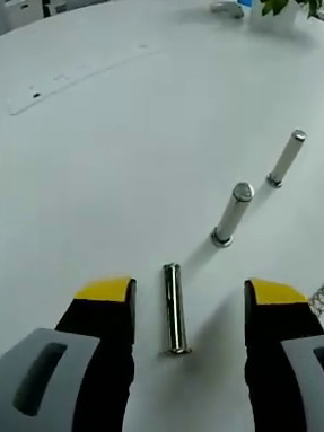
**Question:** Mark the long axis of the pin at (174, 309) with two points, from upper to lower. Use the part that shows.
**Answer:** (171, 263) and (179, 354)

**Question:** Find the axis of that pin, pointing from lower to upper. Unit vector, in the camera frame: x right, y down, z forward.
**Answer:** (-0.02, -0.82, 0.57)

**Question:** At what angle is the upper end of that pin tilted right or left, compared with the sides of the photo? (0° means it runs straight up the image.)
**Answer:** 5 deg left

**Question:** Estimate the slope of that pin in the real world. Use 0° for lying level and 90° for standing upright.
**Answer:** 5 deg

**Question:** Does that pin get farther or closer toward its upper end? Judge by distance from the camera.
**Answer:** farther

